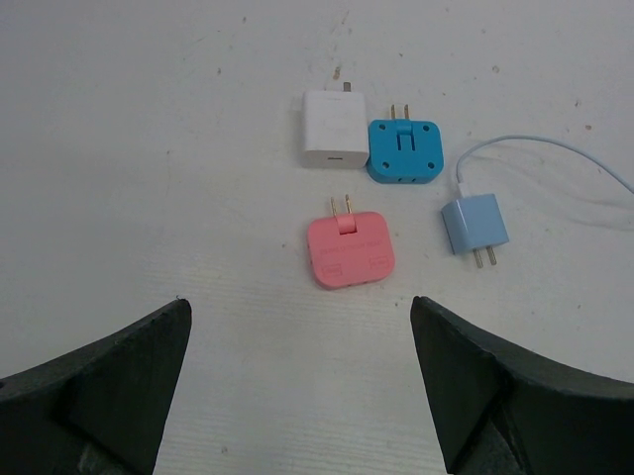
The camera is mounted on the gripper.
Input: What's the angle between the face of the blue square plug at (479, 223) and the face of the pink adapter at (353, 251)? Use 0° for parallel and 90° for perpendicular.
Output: 1°.
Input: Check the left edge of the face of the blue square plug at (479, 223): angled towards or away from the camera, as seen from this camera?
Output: Towards.
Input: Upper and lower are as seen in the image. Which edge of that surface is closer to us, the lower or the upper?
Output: Lower.
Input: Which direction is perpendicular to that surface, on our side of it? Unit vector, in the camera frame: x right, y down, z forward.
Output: x=0.12, y=-0.28, z=-0.95
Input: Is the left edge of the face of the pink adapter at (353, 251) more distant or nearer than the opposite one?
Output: Nearer.
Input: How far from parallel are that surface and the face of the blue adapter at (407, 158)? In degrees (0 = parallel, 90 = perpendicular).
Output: 0°.
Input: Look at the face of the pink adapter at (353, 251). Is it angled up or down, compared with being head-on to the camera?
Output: Up.
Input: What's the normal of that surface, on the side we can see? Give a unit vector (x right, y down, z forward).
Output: x=0.10, y=-0.27, z=-0.96
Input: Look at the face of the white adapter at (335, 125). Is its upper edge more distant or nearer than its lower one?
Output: More distant.
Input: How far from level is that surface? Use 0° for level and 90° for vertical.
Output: 1°.
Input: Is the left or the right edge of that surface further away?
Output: Right.
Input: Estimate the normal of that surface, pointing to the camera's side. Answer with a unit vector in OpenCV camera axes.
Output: x=0.12, y=-0.27, z=-0.96
